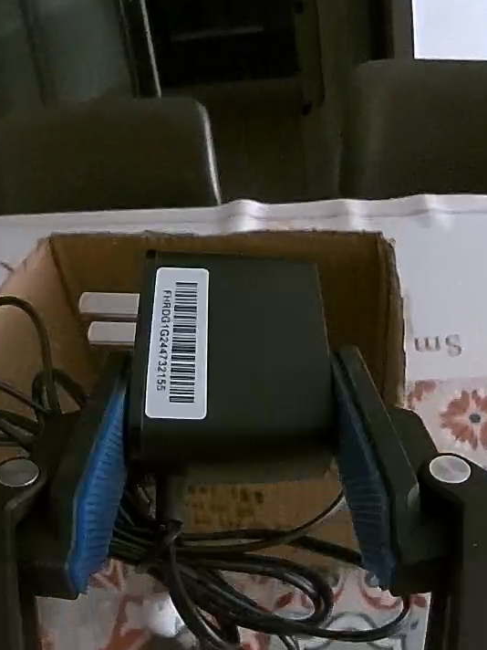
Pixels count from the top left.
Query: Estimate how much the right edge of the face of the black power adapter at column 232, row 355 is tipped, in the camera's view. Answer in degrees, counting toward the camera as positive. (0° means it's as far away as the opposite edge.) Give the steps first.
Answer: Normal (right, down, forward): (0.07, -0.56, -0.83)
Result: -4
